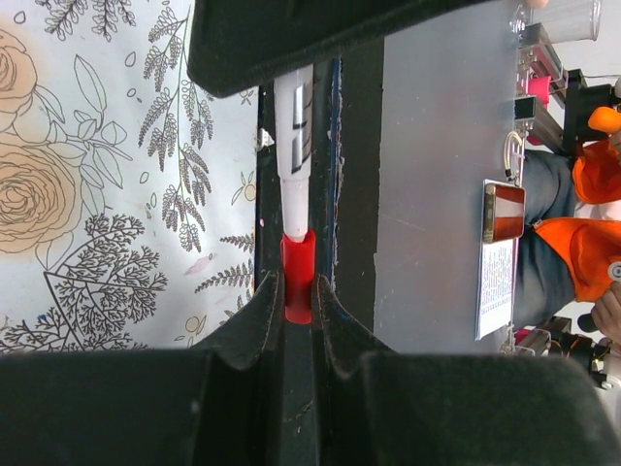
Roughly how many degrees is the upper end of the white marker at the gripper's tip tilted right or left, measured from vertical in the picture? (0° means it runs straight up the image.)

left by 2°

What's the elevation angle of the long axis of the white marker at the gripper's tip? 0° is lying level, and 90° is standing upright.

22°

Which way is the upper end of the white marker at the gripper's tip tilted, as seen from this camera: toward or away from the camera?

toward

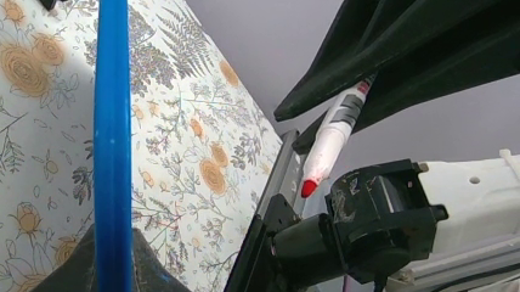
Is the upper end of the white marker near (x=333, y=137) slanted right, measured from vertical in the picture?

yes

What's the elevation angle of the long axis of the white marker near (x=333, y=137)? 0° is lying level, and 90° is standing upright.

13°

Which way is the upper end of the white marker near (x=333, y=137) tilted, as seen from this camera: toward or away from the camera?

away

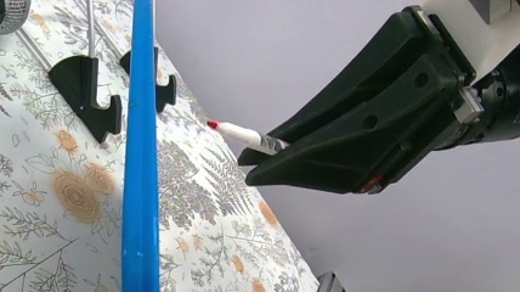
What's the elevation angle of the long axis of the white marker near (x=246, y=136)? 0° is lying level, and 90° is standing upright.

10°

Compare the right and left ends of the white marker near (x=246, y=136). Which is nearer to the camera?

left

